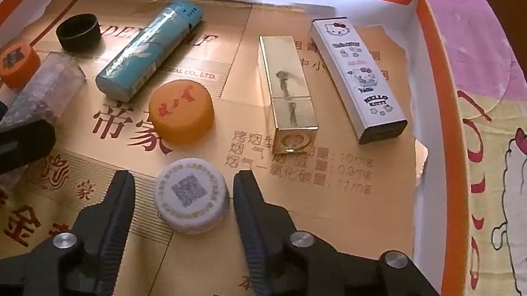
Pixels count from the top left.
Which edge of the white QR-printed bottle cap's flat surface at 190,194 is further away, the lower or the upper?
Upper.
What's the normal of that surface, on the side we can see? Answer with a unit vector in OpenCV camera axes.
x=0.01, y=-0.38, z=-0.92
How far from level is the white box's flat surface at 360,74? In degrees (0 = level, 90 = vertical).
1 deg.
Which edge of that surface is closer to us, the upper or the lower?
Lower.
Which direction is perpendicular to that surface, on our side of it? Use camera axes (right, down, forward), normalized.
x=0.03, y=-0.49, z=-0.87
